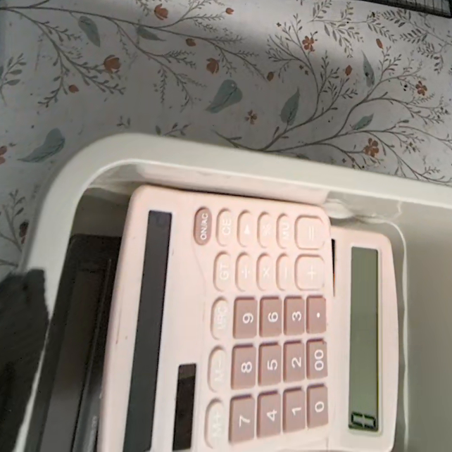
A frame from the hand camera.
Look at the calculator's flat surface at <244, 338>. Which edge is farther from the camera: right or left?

right

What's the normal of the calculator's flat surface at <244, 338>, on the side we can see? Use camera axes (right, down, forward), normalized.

(0.49, 0.01, -0.87)

